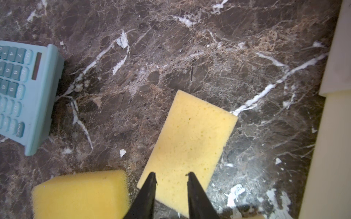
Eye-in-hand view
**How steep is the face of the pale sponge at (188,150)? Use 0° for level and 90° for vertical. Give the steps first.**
Normal (right, down, forward): (-0.10, -0.05, -0.99)
Up: (-0.09, -0.03, -1.00)
Result: 1 degree

